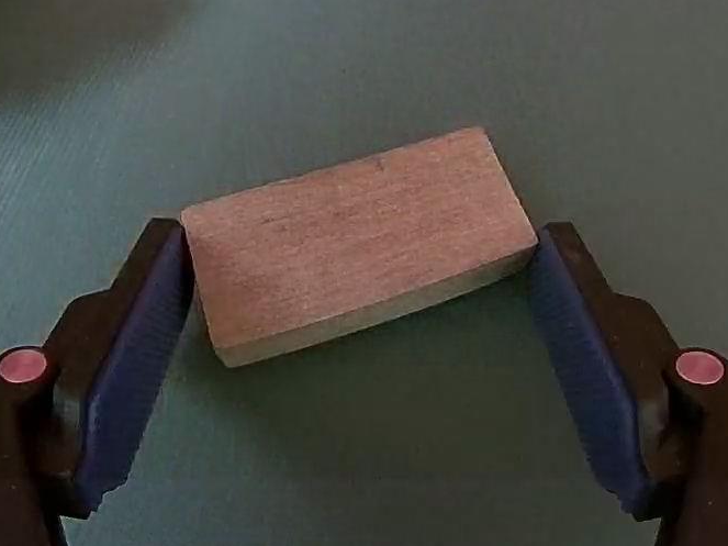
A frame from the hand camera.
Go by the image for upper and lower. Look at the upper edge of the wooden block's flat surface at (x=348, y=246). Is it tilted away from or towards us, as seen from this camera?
away from us
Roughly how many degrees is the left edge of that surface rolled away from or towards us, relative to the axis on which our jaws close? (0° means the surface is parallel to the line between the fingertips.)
1 degree away from us
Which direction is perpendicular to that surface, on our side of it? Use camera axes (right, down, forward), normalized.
(-0.01, -0.31, -0.95)
